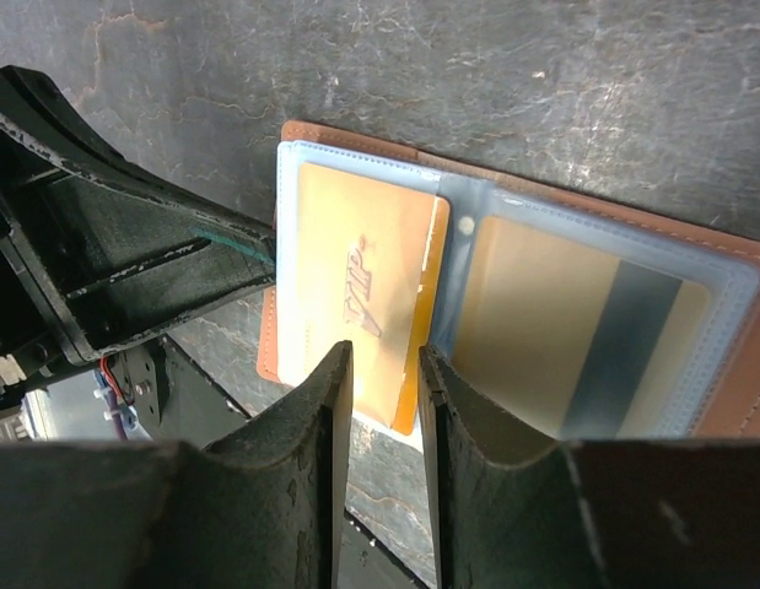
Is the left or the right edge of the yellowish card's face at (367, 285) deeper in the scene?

The left edge

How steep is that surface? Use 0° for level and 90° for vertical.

7 degrees

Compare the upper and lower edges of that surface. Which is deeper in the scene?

The lower edge

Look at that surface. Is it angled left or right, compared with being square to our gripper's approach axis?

Left

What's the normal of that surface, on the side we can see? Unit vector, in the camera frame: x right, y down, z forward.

[-0.57, 0.29, -0.77]

